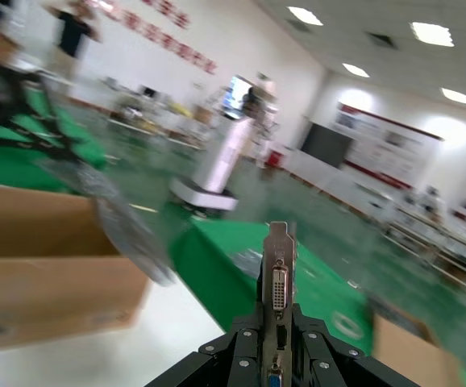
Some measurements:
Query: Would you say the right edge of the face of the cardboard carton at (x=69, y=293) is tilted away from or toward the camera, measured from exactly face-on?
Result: Away from the camera
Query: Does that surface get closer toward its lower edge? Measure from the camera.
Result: No
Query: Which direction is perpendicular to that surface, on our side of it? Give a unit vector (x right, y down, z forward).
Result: [0.58, 0.45, -0.68]
